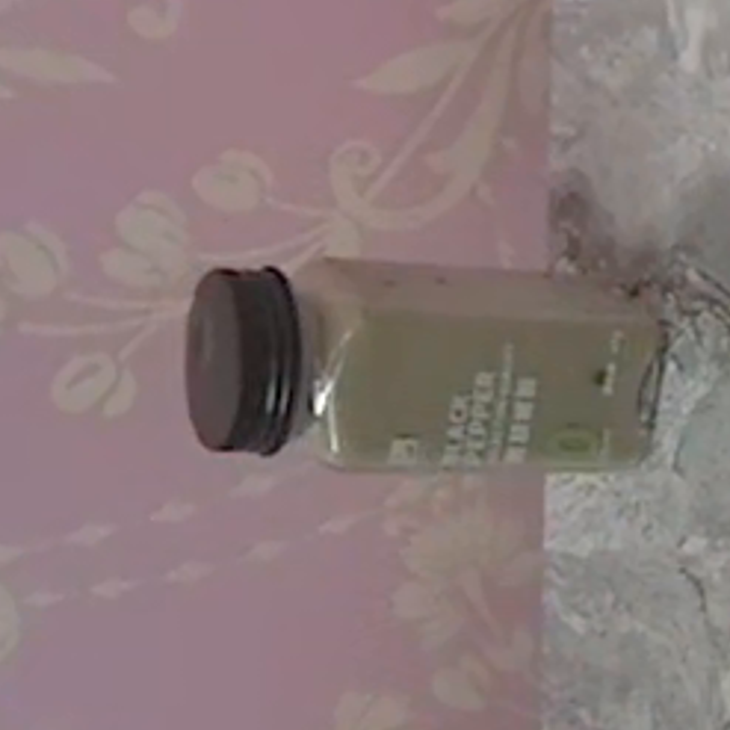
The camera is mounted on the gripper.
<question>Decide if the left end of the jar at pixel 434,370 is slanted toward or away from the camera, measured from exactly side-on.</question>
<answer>Toward.</answer>
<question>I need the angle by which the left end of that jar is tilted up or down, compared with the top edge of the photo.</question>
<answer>2 degrees up.</answer>
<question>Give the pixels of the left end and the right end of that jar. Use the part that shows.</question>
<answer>181,363 and 665,376</answer>
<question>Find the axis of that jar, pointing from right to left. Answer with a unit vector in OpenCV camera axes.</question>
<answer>x=-0.95, y=-0.02, z=-0.32</answer>
